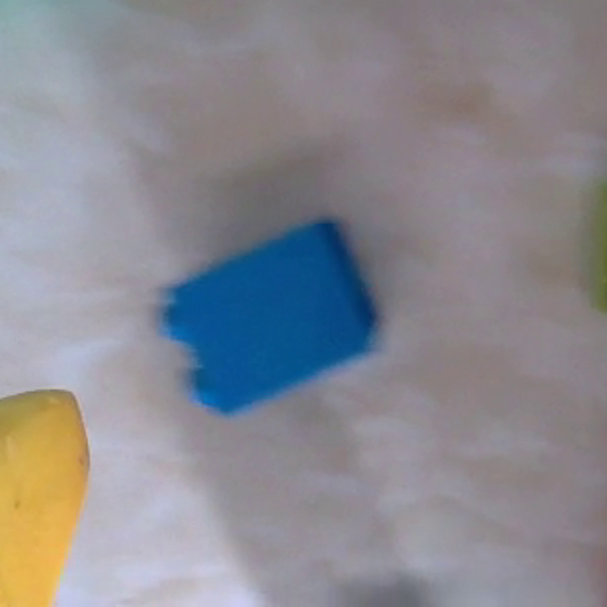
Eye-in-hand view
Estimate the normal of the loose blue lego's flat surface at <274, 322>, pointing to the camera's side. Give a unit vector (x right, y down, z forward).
[-0.15, 0.12, -0.98]
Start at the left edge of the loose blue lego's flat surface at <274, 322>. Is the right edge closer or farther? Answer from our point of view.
closer
